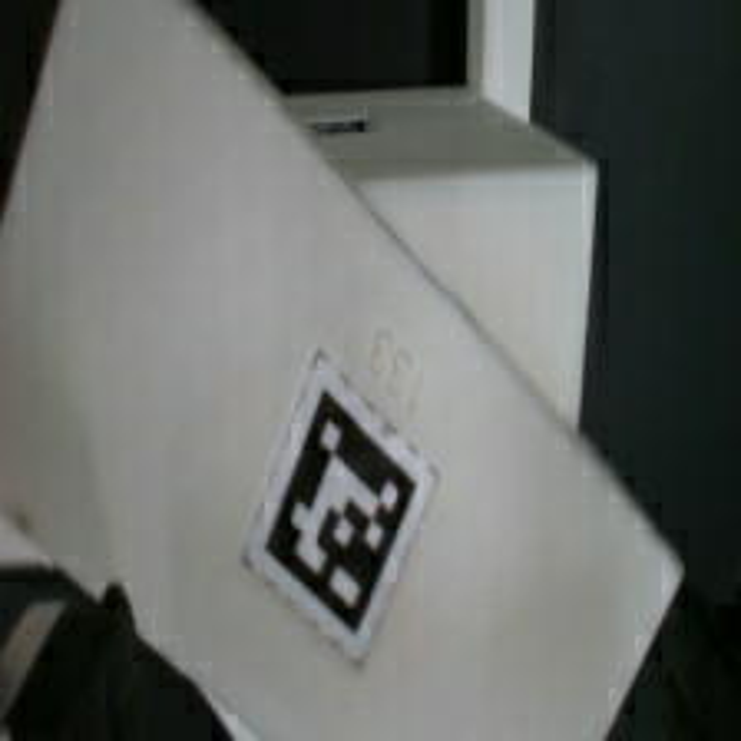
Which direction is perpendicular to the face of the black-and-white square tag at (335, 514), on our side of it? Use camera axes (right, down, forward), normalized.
[0.06, 0.30, -0.95]
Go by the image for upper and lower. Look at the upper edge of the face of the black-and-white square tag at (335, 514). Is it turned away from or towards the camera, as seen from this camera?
Towards the camera.
